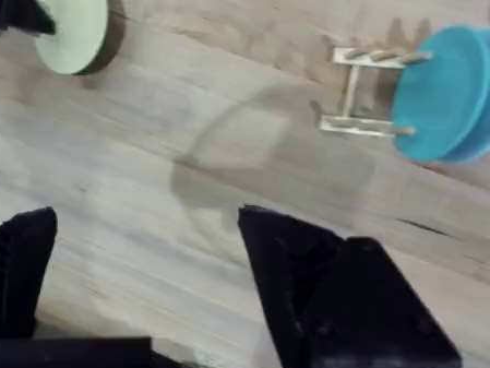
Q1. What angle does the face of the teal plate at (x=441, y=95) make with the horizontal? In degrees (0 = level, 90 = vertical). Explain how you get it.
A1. Normal (right, down, forward): x=-0.97, y=-0.10, z=-0.22
Up: x=0.03, y=0.17, z=-0.98
Result: 80 degrees

